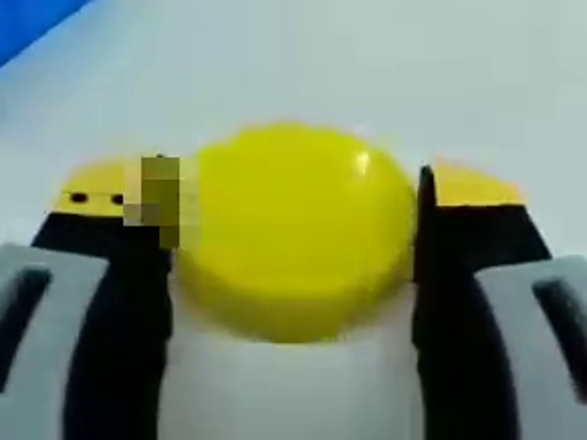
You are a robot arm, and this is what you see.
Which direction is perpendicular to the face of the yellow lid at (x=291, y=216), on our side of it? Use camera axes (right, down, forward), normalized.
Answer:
[0.07, -0.59, -0.81]
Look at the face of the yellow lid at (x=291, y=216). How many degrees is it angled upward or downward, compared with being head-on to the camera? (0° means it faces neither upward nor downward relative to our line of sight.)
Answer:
36 degrees upward
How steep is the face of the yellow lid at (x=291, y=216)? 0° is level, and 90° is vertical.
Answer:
6 degrees
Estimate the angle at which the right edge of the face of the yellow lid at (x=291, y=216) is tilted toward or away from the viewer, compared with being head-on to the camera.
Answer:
5 degrees away from the viewer
